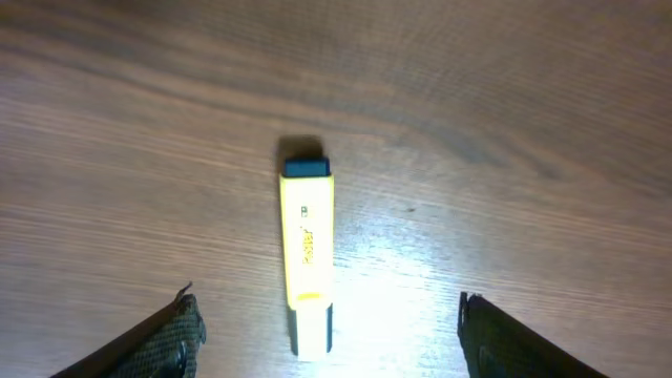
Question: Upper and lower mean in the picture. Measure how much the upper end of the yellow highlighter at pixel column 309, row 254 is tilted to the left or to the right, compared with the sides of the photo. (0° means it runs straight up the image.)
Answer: 1 degree to the left

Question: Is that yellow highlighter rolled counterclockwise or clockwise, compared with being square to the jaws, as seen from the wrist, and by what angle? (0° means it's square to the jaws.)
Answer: 0 degrees

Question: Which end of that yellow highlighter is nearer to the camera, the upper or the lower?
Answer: The upper end

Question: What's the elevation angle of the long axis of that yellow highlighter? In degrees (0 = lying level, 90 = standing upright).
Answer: 0 degrees

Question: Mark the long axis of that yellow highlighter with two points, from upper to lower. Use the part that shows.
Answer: column 308, row 158 and column 311, row 360

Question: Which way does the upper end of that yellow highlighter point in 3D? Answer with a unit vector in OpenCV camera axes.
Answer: [0.01, -0.94, -0.33]

